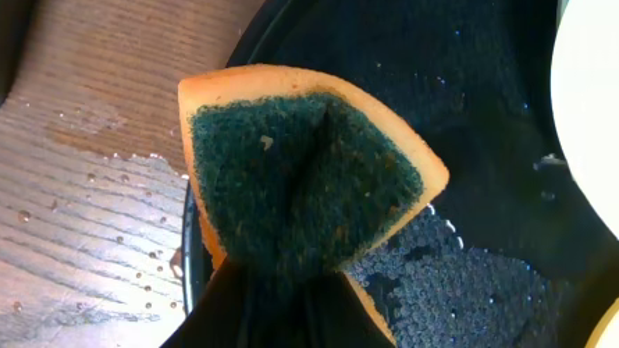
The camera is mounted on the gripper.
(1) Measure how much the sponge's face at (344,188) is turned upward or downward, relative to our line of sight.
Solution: 1 deg downward
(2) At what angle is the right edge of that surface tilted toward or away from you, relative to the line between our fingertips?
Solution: 0 deg
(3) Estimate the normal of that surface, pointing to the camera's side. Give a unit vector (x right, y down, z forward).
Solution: [0.07, -0.01, -1.00]
